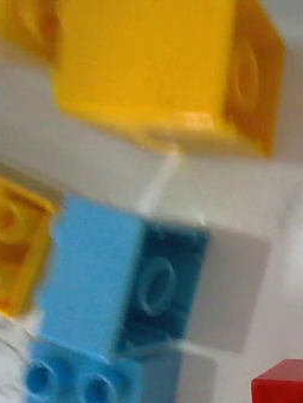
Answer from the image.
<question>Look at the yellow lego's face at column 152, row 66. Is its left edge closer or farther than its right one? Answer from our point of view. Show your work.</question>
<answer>Normal (right, down, forward): [-0.55, -0.13, -0.83]
Result: Farther.</answer>
